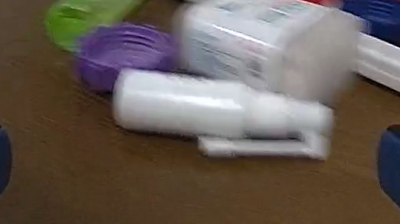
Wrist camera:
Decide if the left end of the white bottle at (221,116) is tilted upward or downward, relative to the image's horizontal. up
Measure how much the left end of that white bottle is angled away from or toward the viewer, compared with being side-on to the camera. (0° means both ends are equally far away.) toward by 4 degrees
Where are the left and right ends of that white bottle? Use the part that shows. (114,92) and (330,137)
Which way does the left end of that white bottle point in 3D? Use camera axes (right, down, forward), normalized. (-0.98, -0.21, -0.02)
